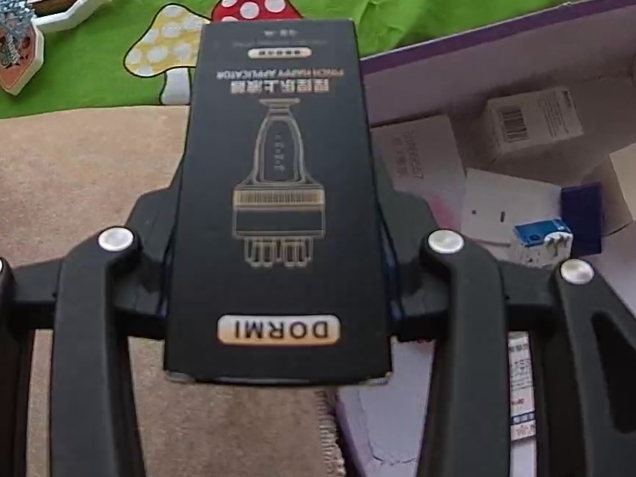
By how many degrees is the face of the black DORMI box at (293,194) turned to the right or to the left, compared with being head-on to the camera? to the right by 1 degree
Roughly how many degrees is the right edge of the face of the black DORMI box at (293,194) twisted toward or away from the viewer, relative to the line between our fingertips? 0 degrees
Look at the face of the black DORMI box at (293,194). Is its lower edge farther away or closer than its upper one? closer
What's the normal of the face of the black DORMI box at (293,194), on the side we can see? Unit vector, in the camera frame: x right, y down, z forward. [0.07, -0.24, -0.97]
